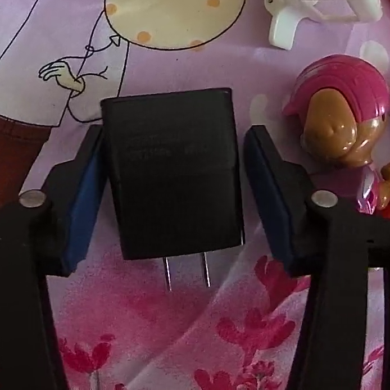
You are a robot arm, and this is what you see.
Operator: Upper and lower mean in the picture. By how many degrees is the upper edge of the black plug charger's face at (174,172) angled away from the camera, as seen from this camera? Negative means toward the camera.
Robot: -9
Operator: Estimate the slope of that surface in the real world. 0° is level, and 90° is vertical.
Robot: 11 degrees
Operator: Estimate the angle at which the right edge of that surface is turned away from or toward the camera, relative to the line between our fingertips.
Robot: 1 degree toward the camera
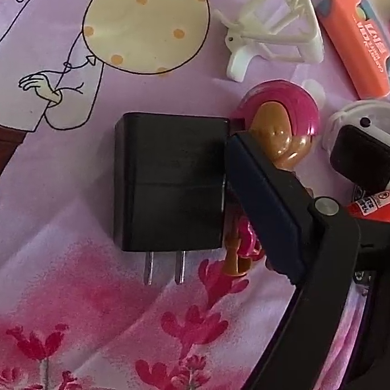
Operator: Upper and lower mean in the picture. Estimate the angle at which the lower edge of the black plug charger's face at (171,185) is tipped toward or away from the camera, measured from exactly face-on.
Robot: 2 degrees away from the camera
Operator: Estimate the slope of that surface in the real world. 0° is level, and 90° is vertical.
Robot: 5 degrees
